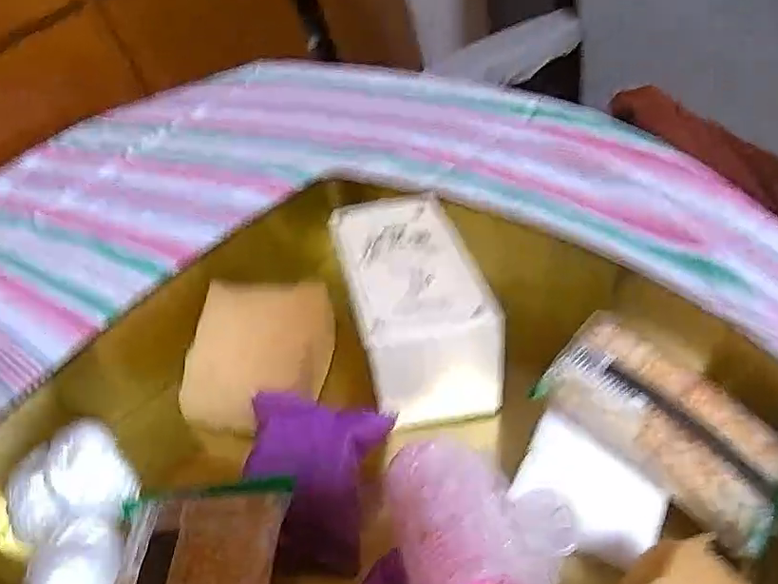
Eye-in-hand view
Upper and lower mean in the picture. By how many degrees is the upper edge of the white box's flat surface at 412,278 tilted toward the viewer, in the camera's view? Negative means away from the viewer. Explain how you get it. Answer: Normal (right, down, forward): x=-0.12, y=-0.78, z=-0.62
Result: -53
